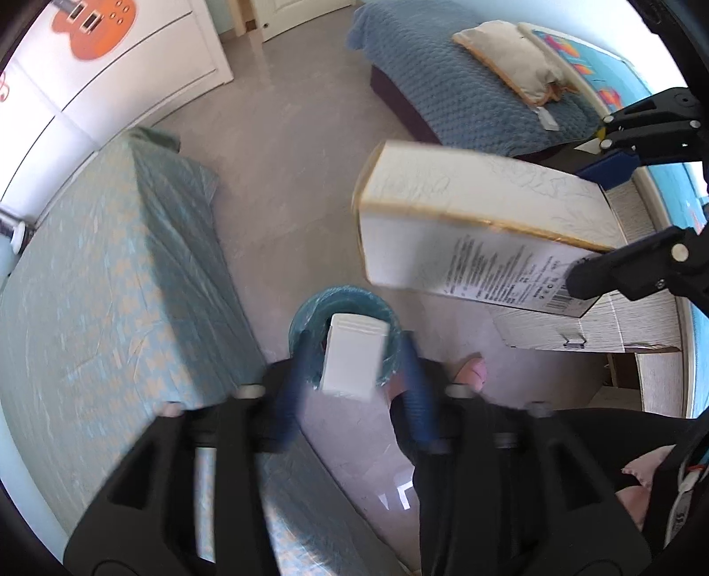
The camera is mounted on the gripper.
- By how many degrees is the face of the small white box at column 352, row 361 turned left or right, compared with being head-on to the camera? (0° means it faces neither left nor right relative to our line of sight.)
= 1° left
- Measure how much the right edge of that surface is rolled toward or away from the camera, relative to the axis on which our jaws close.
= 1° toward
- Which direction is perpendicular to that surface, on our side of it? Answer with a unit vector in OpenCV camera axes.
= x=-0.01, y=0.03, z=-1.00
